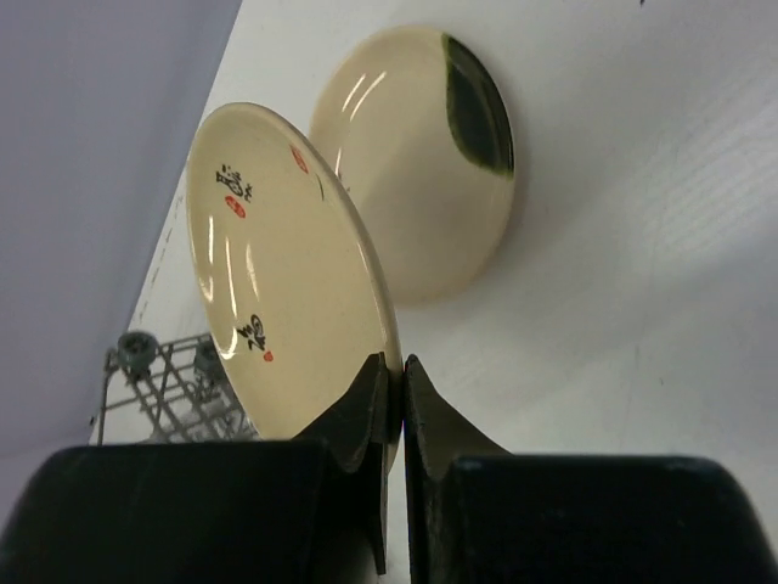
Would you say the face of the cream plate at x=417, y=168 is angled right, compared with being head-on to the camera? No
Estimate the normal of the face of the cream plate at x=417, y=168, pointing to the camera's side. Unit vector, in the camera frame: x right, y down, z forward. x=-0.70, y=0.14, z=-0.70
